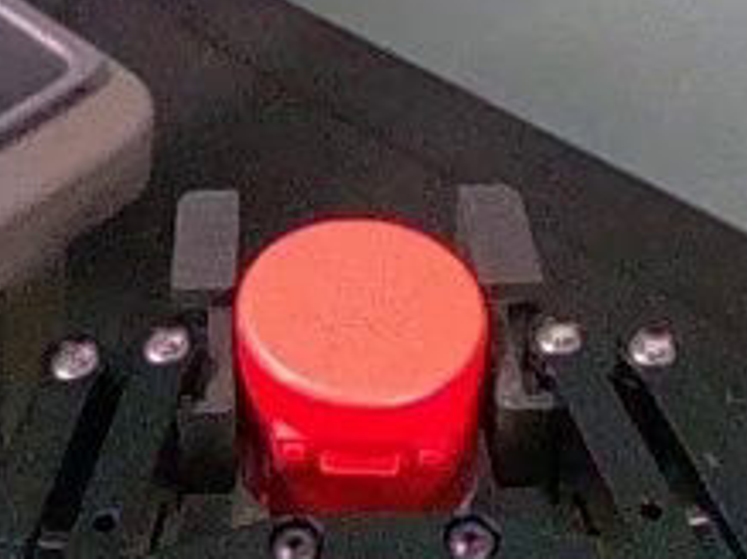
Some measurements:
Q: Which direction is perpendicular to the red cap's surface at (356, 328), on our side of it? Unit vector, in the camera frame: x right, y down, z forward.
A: (0.01, -0.76, -0.65)
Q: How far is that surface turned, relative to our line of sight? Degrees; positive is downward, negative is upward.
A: -48
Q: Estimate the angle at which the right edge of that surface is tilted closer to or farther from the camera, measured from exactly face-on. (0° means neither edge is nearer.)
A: farther by 1°
